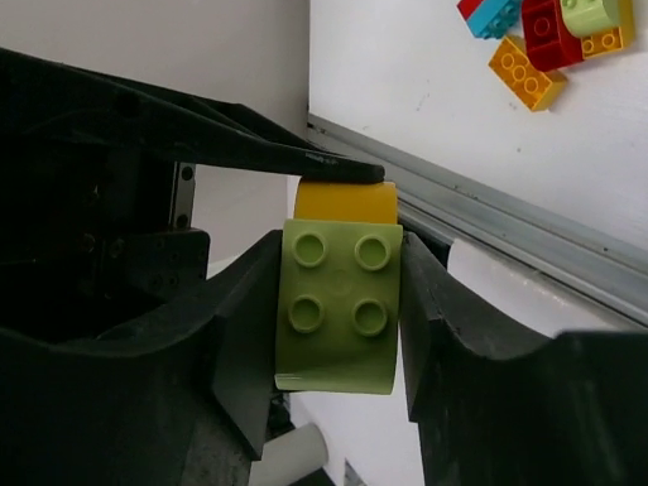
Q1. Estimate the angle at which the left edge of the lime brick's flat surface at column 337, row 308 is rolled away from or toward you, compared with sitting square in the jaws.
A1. 0 deg

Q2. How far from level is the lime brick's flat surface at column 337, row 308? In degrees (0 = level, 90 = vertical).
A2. 60 deg

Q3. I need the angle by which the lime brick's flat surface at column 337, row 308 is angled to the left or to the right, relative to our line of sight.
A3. to the left by 3 deg

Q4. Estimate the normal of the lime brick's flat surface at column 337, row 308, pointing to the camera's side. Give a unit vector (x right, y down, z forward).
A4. (-0.07, -0.05, -1.00)

